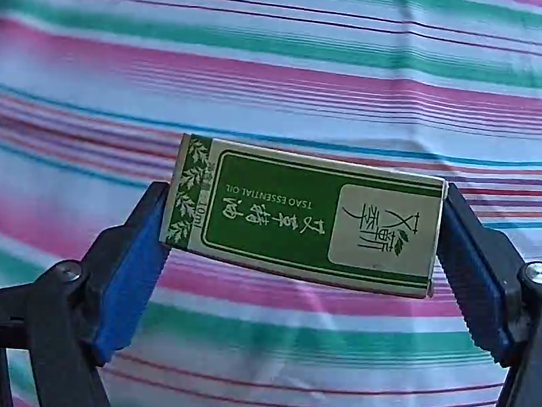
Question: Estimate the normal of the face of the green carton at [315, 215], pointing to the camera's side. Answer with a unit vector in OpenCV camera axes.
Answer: [-0.08, -0.06, -1.00]

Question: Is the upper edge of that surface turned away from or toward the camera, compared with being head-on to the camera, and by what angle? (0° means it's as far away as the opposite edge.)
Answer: 2° away

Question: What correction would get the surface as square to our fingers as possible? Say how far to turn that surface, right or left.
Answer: turn it 1° right

